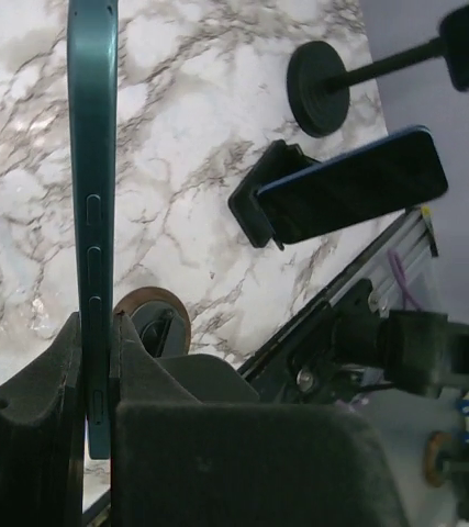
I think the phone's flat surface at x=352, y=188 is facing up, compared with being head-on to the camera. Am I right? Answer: no
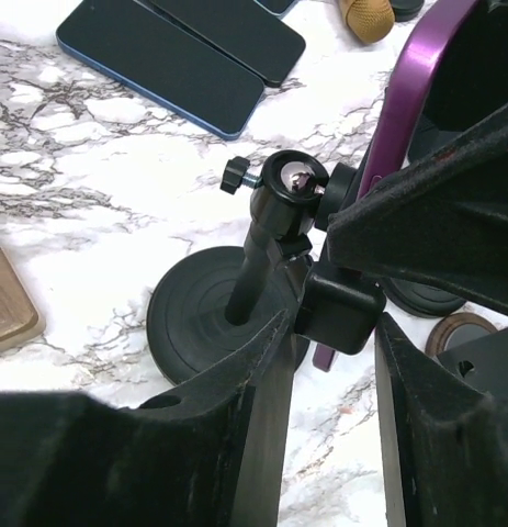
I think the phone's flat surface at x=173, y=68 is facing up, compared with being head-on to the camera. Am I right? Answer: yes
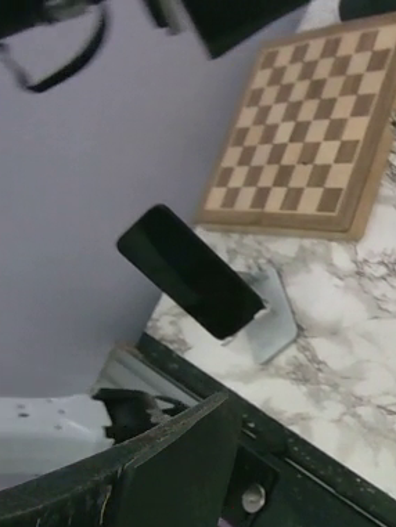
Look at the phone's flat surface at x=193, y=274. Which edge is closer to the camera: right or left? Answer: right
